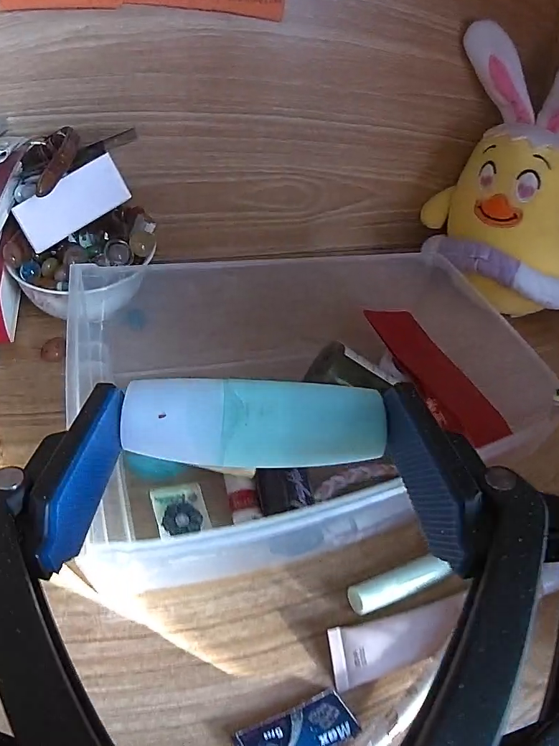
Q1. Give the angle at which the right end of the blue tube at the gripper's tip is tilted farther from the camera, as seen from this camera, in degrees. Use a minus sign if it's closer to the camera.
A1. 3

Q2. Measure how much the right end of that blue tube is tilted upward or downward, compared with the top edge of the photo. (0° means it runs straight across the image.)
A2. Downward by 3°

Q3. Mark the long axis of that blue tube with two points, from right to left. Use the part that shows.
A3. (387, 428) and (120, 415)

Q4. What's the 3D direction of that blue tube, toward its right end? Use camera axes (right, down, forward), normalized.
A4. (0.99, 0.05, 0.10)

